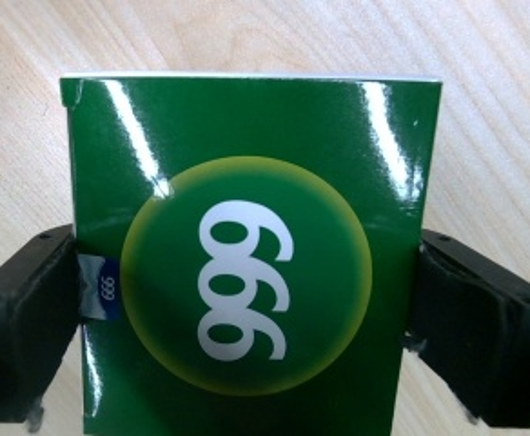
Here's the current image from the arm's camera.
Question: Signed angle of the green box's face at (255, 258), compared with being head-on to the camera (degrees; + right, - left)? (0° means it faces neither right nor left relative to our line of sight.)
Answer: 4

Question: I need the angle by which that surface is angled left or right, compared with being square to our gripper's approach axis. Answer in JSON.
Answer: {"direction": "left", "degrees": 4}

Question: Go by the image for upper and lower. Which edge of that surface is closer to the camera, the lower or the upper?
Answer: Upper.

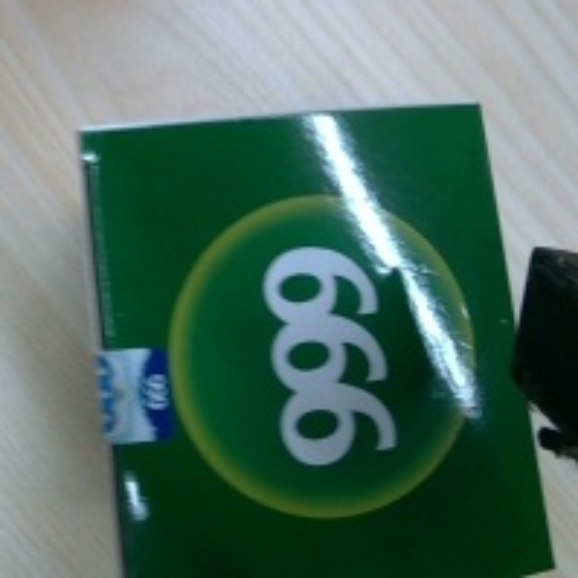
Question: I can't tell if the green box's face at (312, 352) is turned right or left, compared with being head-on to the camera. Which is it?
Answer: Right.

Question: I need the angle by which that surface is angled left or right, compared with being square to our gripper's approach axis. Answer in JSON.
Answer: {"direction": "right", "degrees": 6}

